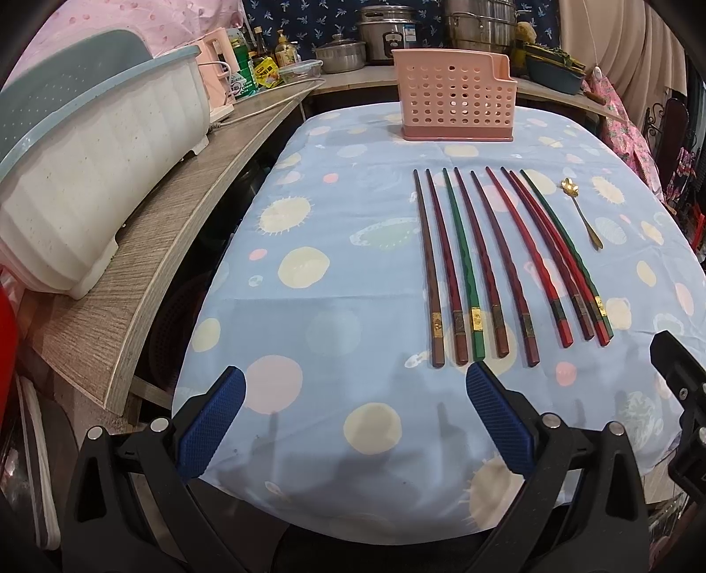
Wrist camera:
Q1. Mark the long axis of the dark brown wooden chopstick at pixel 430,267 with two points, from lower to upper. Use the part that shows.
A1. 439,367 and 414,169

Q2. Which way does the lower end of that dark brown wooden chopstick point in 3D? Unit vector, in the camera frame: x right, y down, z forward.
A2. x=-0.08, y=0.81, z=-0.58

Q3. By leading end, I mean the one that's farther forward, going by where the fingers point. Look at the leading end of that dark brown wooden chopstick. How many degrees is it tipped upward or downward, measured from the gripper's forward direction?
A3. up by 39°

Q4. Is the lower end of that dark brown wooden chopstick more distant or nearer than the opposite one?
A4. nearer

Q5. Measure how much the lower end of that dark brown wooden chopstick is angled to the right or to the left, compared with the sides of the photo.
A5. right by 7°

